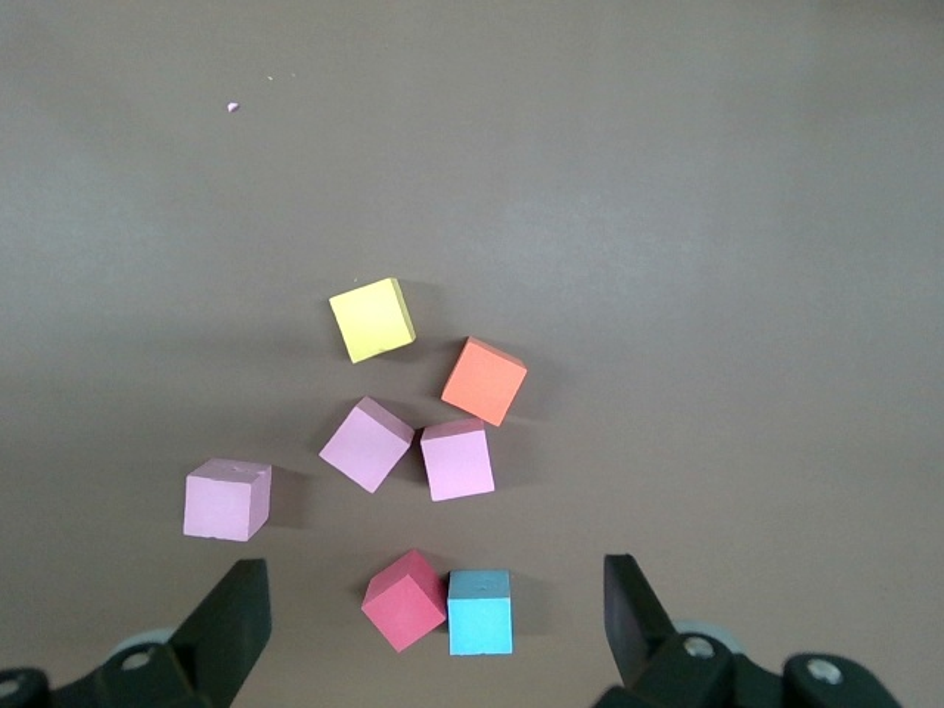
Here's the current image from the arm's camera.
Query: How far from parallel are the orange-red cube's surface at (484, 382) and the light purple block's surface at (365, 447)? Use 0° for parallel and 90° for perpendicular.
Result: 3 degrees
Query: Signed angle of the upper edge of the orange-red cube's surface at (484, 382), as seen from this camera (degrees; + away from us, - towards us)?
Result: -8
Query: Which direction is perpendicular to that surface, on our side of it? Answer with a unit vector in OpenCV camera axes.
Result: [-0.06, 0.09, -0.99]
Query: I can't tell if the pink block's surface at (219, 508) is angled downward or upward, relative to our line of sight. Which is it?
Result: down
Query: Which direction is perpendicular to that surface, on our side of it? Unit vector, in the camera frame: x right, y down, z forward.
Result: [-0.02, 0.10, -0.99]
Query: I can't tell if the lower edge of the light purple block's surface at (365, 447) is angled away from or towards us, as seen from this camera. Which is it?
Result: away
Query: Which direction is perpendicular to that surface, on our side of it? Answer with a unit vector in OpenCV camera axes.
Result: [0.00, 0.09, -1.00]
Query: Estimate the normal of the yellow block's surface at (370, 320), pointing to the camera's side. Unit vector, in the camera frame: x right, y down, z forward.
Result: [0.02, 0.12, -0.99]
